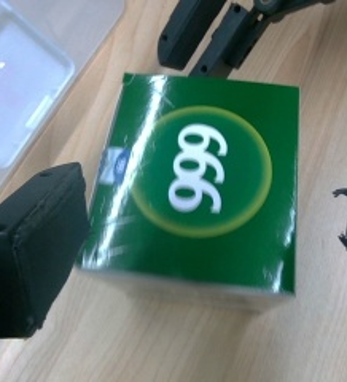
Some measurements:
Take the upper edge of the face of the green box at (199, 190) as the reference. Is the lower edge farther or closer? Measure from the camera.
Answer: Closer.
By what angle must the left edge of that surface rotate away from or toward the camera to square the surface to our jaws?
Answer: Turn it toward the camera by 3 degrees.
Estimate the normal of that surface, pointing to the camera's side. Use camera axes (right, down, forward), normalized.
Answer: x=-0.10, y=-0.37, z=-0.92
